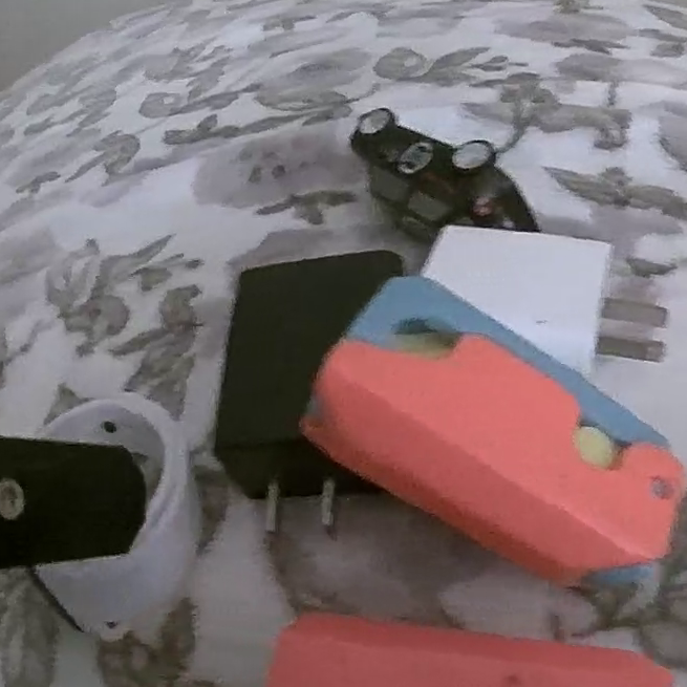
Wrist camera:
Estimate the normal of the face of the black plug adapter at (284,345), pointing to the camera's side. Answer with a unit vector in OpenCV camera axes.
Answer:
x=-0.25, y=-0.59, z=-0.77
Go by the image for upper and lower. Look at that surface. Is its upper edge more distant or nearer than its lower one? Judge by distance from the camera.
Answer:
More distant.
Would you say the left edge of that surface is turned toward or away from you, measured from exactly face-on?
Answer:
Away.
